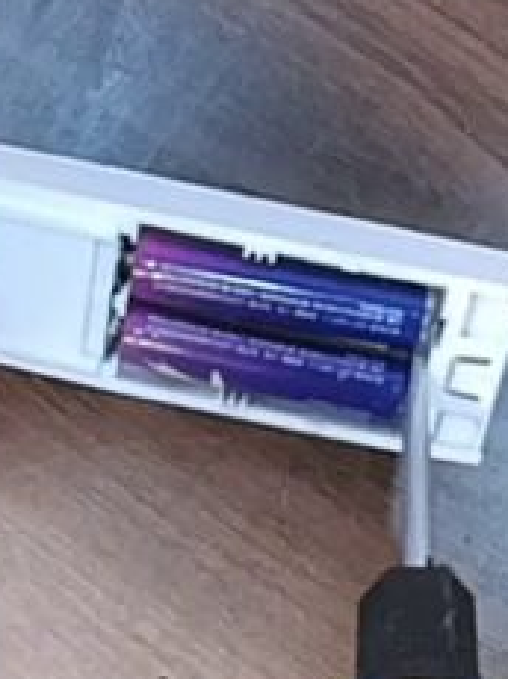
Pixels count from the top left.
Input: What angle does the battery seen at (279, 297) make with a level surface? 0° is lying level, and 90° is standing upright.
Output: 11 deg
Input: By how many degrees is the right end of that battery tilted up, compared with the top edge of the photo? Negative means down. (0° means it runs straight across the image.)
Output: -12
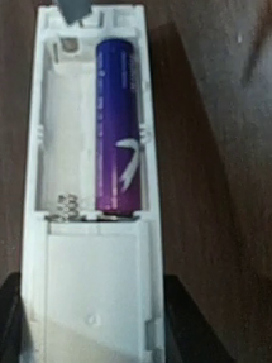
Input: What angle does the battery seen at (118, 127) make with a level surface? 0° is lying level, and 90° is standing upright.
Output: 17 deg
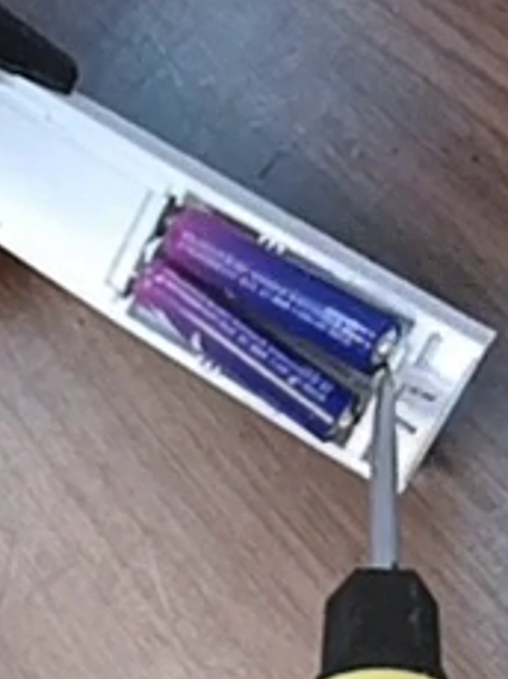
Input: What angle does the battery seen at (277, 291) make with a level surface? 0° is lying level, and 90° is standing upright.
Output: 4 deg
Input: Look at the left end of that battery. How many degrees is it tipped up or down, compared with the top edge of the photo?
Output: 30 deg up
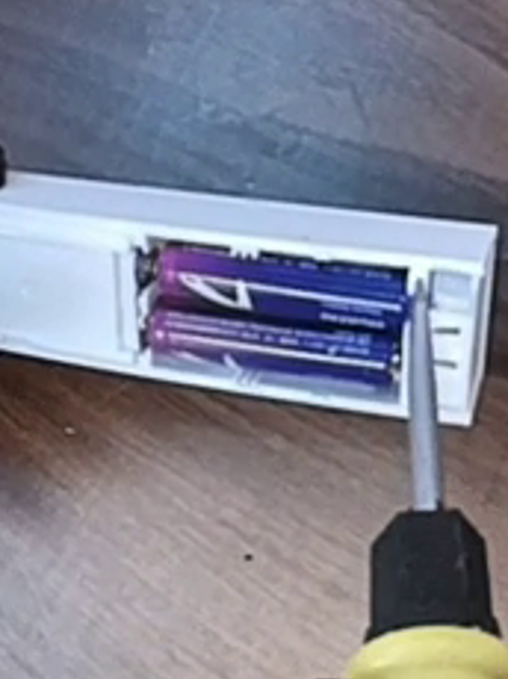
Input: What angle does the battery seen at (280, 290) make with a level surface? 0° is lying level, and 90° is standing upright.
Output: 10 deg
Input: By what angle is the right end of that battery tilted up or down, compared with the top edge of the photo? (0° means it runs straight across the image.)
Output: 6 deg down
